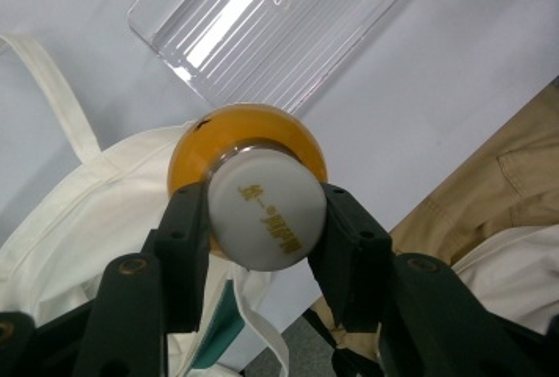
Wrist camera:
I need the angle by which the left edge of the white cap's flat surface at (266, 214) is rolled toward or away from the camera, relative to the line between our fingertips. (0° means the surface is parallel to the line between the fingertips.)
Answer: 0 degrees
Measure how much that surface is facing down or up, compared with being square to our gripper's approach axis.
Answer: up by 7 degrees
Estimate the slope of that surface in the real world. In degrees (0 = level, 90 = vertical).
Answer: 0 degrees
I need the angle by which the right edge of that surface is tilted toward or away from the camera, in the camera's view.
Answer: away from the camera by 7 degrees
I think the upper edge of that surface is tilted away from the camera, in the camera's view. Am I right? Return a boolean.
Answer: false
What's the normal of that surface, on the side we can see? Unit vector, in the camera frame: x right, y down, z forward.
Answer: (0.15, 0.18, -0.97)
